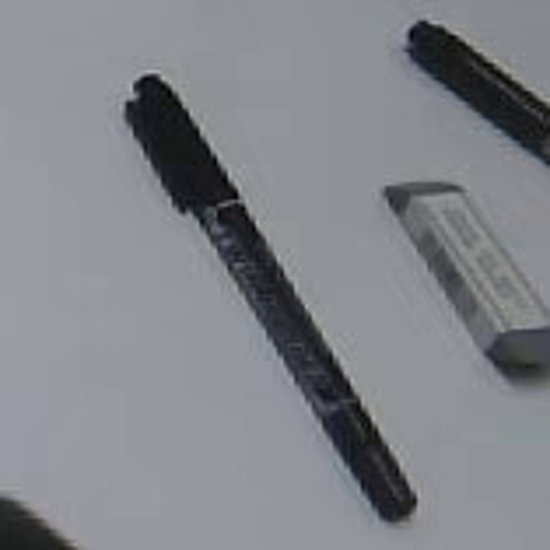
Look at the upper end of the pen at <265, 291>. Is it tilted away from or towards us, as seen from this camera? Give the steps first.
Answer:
Ends: upper <133, 83>; lower <408, 516>
Axis, lower to upper (right, down, forward): [-0.43, -0.76, 0.48]
Result: Away
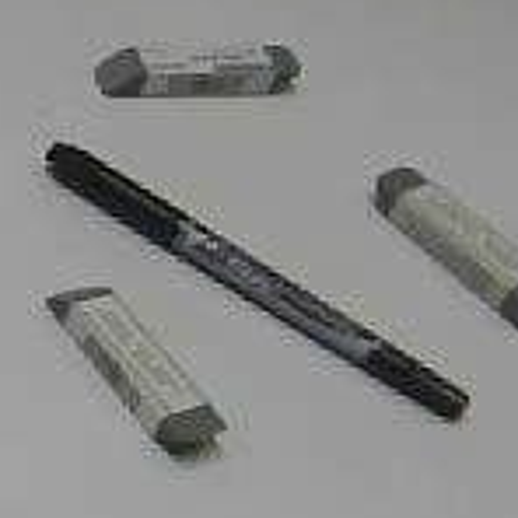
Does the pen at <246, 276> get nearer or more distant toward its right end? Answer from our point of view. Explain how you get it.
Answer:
Ends: right <464, 409>; left <46, 153>
Axis, left to right (right, down, forward): [0.81, 0.55, -0.20]
Result: Nearer
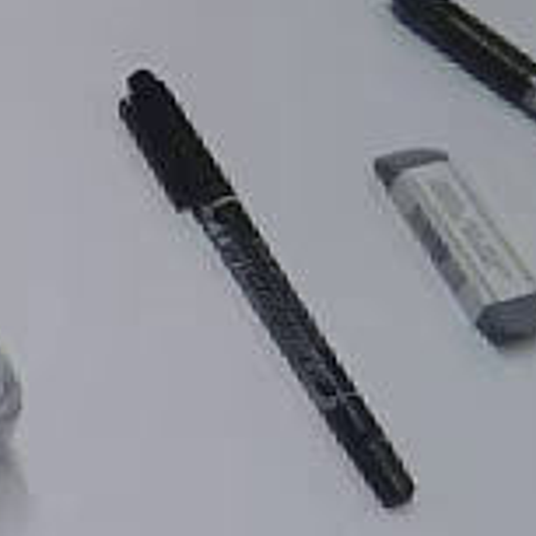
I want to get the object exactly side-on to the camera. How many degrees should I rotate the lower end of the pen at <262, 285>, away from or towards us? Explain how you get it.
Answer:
Ends: lower <403, 503>; upper <129, 77>
Axis, upper to lower (right, down, forward): [0.47, 0.77, -0.42]
Result: Turn it 25° away from us
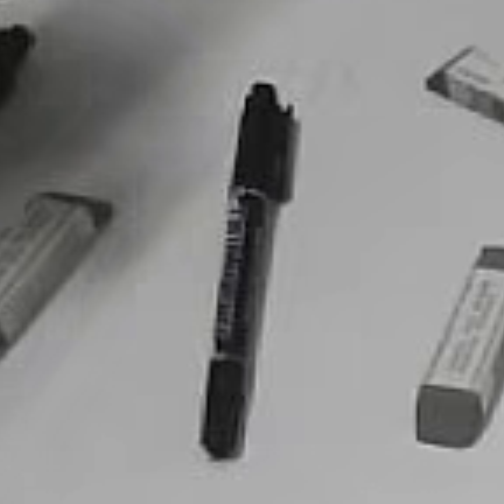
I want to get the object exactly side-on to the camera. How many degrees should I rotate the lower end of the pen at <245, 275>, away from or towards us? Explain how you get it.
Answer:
Ends: lower <216, 459>; upper <274, 87>
Axis, upper to lower (right, down, forward): [-0.12, 0.69, -0.72]
Result: Turn it 46° away from us
